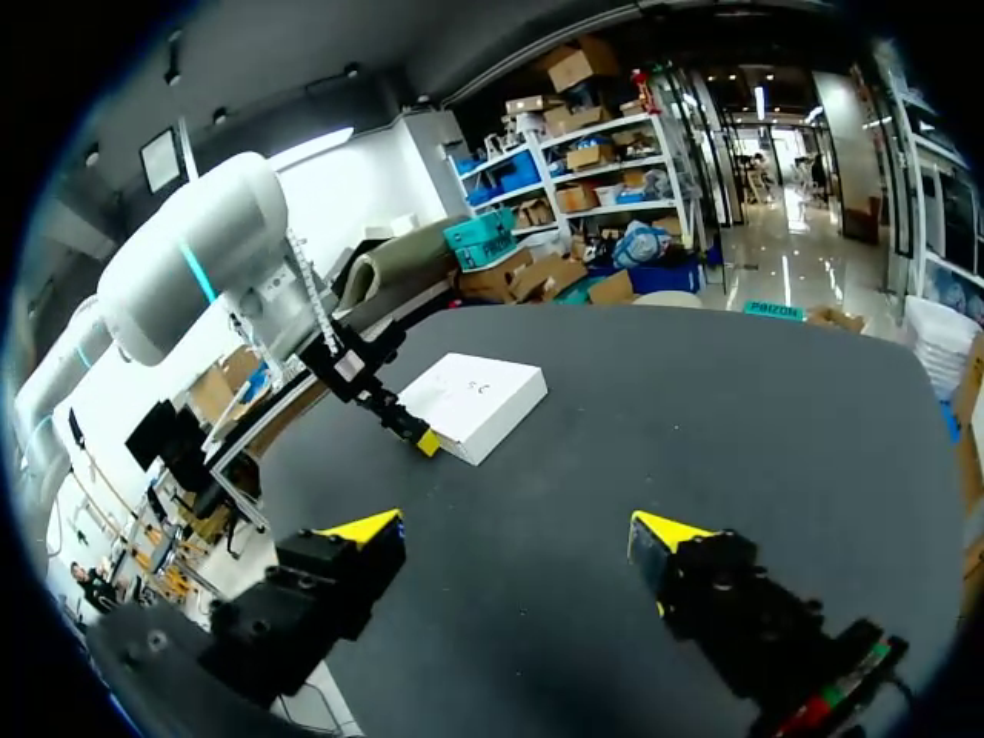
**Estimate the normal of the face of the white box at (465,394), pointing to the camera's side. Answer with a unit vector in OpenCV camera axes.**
(-0.37, -0.82, -0.44)

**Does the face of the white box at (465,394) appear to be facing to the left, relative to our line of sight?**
yep

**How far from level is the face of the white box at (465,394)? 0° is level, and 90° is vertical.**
1 degree

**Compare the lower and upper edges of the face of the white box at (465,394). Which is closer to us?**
lower

